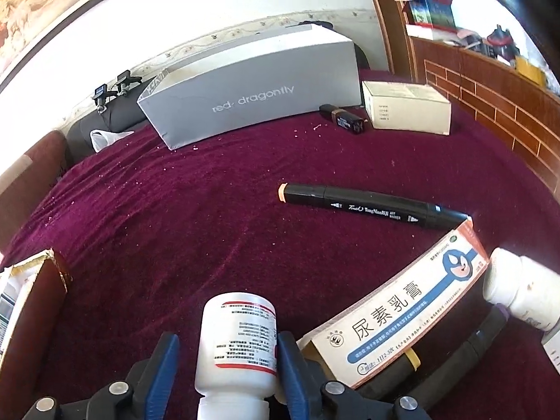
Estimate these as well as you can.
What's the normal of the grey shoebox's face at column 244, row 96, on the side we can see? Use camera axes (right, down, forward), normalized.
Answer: [0.10, 0.75, -0.65]
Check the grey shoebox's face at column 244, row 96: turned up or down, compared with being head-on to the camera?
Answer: down
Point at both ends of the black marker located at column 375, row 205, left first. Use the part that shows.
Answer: column 278, row 192 and column 469, row 227
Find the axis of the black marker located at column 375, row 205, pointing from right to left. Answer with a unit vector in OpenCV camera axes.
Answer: [-0.90, -0.10, 0.42]
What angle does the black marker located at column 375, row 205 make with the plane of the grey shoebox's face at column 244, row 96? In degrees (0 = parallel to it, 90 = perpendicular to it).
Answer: 26°
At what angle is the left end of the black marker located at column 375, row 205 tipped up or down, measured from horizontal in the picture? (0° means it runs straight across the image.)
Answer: up by 10°
